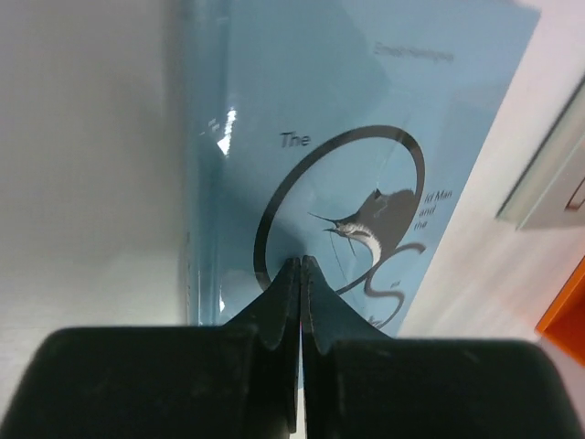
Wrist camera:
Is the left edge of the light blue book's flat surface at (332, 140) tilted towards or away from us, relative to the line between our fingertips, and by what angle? towards by 32 degrees
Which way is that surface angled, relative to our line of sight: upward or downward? down
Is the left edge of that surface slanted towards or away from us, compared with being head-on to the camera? towards
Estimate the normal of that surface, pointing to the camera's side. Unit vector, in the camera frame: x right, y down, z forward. x=0.52, y=0.52, z=-0.68
